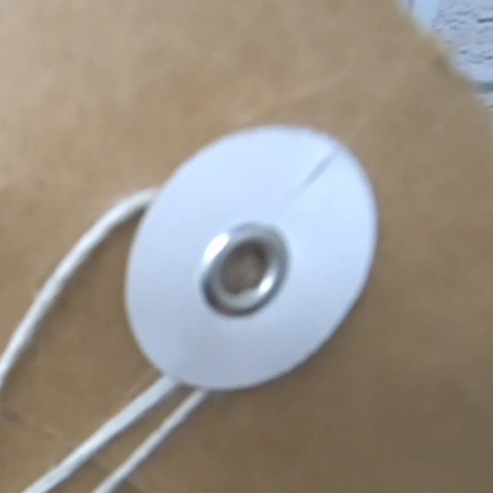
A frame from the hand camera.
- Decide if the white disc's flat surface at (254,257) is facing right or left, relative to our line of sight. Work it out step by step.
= Normal (right, down, forward): x=0.34, y=0.14, z=-0.93
Result: right
